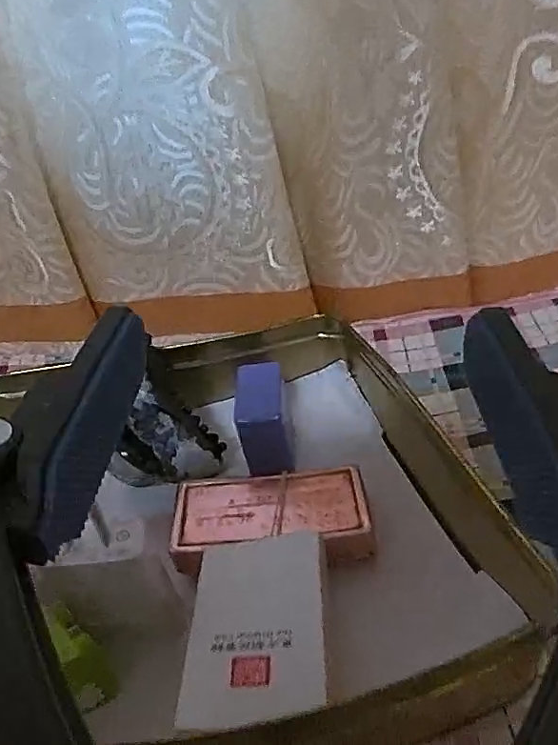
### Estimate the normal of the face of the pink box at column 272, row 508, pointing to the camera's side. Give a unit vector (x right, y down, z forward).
x=-0.13, y=-0.83, z=-0.55

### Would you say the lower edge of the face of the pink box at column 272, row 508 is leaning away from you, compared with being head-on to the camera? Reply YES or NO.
NO

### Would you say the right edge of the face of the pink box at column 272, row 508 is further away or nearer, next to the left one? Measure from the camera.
Nearer

